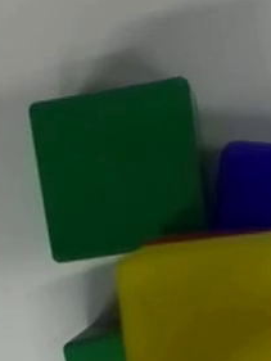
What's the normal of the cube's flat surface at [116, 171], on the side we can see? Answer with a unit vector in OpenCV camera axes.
[-0.13, -0.02, -0.99]
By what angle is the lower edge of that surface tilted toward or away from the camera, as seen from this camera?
Toward by 2°.
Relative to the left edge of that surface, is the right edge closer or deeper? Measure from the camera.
Closer.
